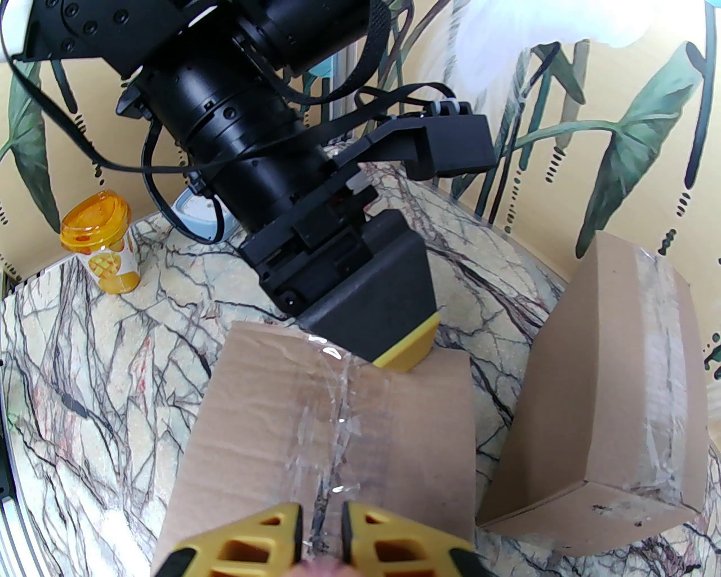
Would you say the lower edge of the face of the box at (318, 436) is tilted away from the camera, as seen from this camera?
nope
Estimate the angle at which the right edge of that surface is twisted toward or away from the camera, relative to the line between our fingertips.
away by 1°
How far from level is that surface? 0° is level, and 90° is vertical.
1°
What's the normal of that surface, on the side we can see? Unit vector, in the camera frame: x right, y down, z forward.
(0.08, -0.67, -0.73)
